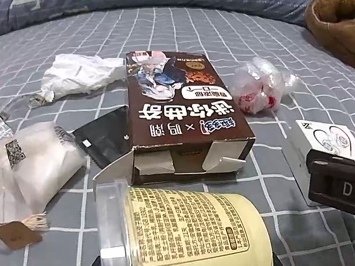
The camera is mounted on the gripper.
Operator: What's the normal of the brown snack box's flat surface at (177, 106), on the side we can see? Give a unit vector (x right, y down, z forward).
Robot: (0.08, -0.72, -0.69)
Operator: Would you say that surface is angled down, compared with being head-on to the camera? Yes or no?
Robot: no
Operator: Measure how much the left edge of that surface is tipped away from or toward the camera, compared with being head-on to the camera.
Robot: toward the camera by 7 degrees
